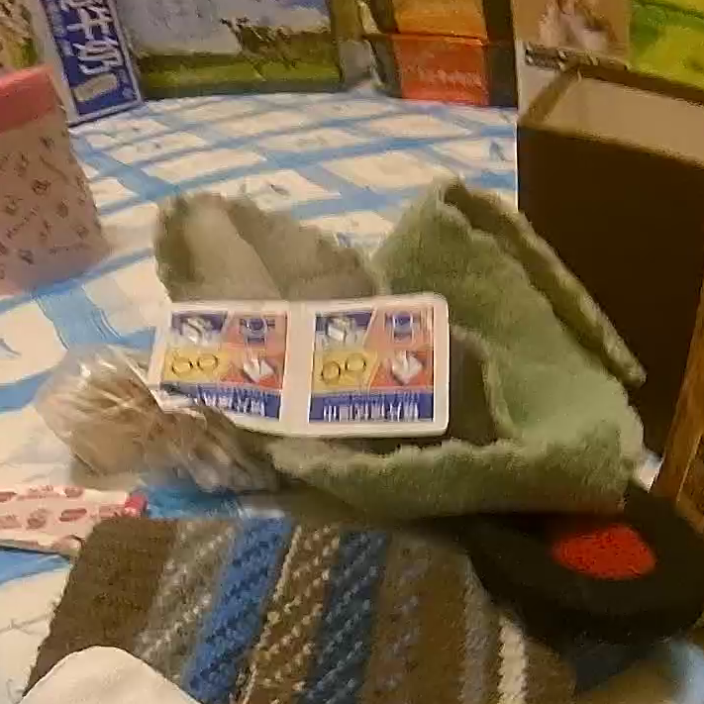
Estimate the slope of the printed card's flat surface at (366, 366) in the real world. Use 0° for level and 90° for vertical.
34 degrees

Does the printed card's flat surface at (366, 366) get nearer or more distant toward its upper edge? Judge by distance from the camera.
More distant

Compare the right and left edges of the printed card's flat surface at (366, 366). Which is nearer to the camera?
Right

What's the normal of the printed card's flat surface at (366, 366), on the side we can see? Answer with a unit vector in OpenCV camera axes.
x=-0.29, y=-0.46, z=-0.84

